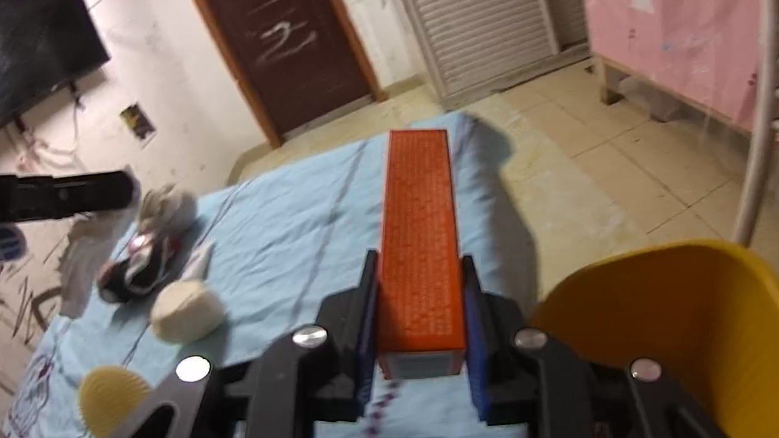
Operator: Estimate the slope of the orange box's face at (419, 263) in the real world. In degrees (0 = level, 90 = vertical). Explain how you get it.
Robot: Normal (right, down, forward): [-0.11, -0.63, -0.77]
Up: [-0.38, -0.71, -0.59]
Result: 19°
